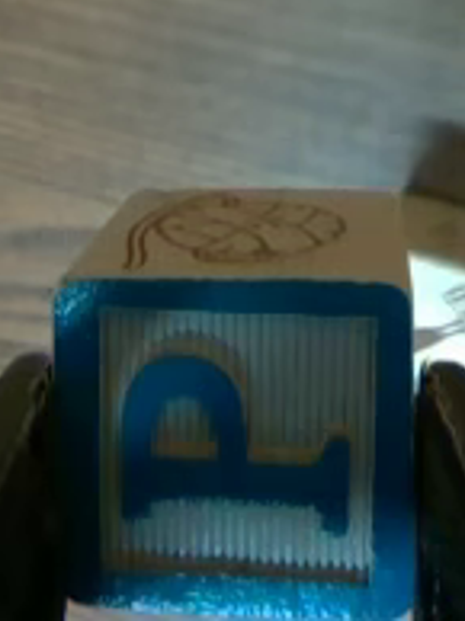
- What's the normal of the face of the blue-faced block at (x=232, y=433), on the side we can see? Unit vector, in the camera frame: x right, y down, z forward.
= (-0.08, 0.22, -0.97)
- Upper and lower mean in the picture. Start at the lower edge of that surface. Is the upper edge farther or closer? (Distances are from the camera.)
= closer
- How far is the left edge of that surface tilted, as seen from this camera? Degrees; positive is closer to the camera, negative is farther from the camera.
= -5
